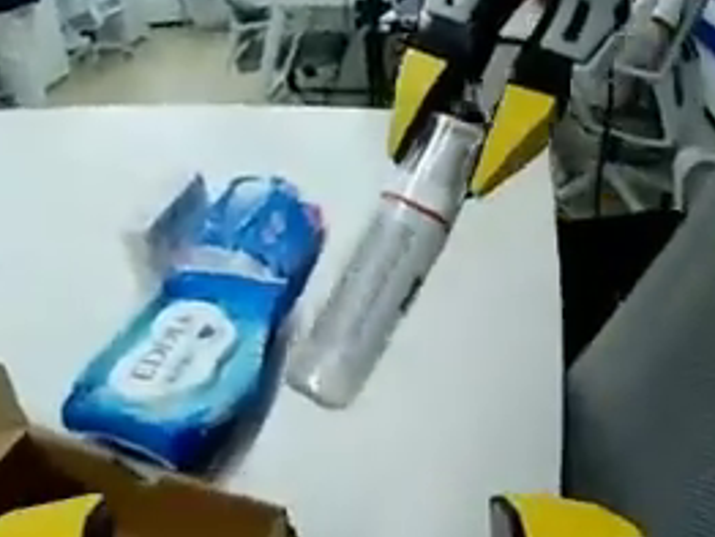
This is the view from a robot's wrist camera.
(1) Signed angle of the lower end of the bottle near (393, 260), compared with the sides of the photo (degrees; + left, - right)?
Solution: 29
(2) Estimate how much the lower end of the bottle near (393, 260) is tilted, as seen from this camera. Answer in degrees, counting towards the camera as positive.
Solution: 9
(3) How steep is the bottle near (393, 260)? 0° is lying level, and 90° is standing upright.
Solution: 39°
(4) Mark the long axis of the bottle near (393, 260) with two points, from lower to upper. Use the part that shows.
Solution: (314, 398) and (468, 119)
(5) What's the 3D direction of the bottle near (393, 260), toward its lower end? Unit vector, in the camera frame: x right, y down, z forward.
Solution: [-0.49, 0.87, -0.10]
